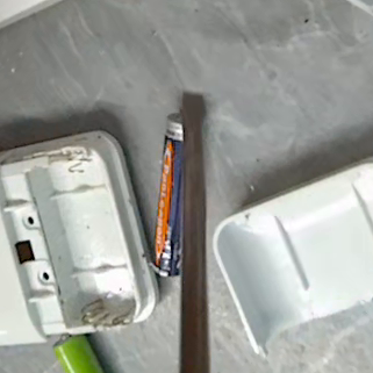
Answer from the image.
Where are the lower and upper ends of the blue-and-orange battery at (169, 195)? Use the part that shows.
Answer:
(166, 276) and (173, 116)
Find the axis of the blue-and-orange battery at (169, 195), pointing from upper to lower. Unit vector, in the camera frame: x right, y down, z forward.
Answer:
(-0.05, 0.94, 0.33)
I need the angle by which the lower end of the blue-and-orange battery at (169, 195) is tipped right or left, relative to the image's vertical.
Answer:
left by 2°
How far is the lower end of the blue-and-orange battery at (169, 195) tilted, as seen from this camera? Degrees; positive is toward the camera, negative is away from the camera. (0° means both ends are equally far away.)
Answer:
-20
